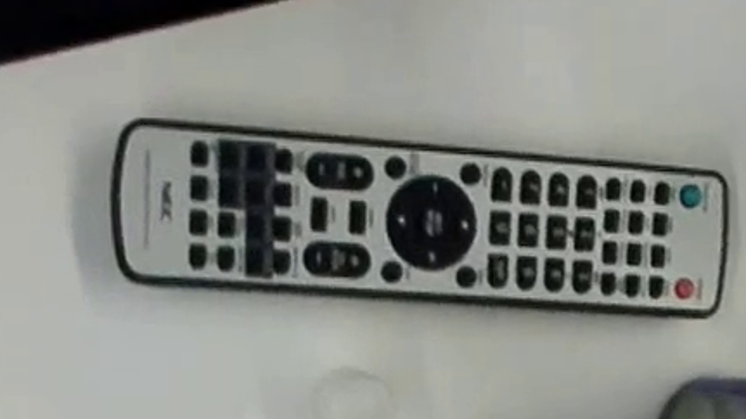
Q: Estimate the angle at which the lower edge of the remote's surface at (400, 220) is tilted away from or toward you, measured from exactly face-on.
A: Toward by 6°.
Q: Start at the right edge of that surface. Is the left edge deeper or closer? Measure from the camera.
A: Closer.
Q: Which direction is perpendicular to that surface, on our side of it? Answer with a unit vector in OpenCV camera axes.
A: (0.17, -0.11, -0.98)
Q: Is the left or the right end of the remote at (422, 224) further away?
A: Right.
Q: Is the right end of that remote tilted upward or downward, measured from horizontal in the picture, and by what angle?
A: Down by 4°.
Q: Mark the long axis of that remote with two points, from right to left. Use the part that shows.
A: (728, 248) and (113, 200)
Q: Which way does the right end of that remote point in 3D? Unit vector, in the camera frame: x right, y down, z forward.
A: (0.98, 0.07, 0.16)
